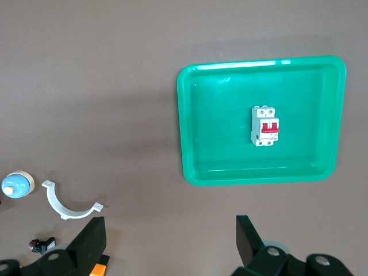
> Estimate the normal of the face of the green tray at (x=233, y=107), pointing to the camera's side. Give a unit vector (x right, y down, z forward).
x=-0.05, y=0.27, z=-0.96
